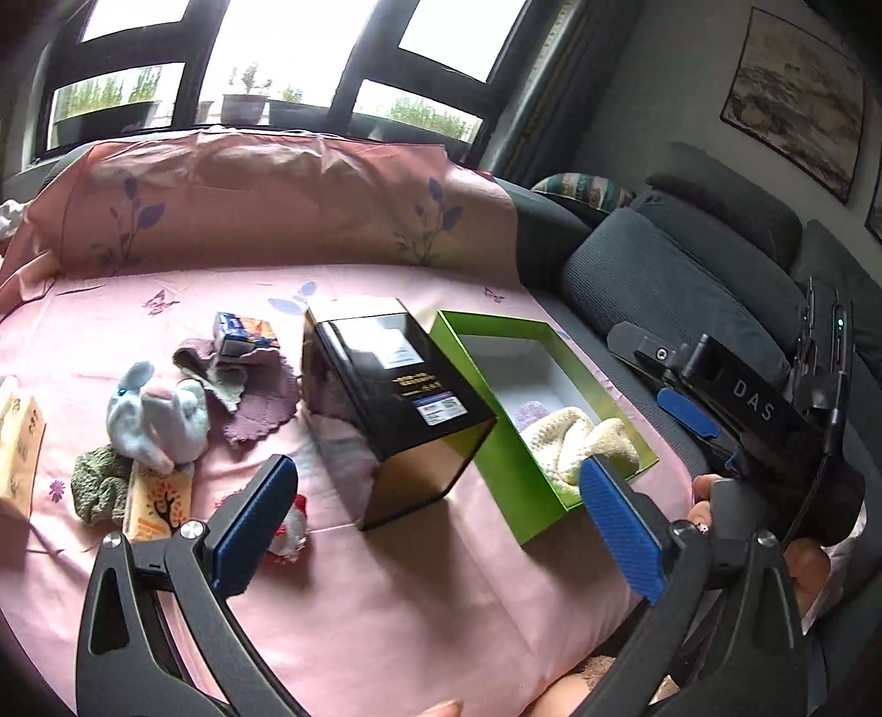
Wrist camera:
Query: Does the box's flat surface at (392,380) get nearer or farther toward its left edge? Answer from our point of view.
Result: nearer
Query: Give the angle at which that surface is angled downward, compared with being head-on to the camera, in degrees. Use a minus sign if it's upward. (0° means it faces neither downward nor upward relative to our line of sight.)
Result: -45
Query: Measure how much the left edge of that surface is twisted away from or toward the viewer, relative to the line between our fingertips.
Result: toward by 16 degrees
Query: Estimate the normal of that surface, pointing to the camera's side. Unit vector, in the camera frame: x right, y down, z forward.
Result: x=0.28, y=-0.74, z=-0.61
